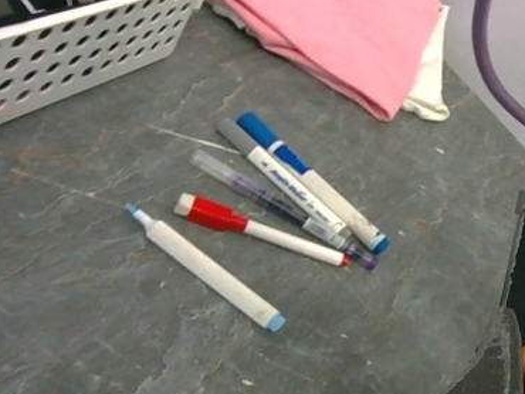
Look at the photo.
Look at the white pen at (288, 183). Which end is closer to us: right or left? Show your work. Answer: Ends: left (220, 121); right (350, 239)
Axis, right to left (right, down, forward): (-0.67, -0.67, 0.31)
Result: Right
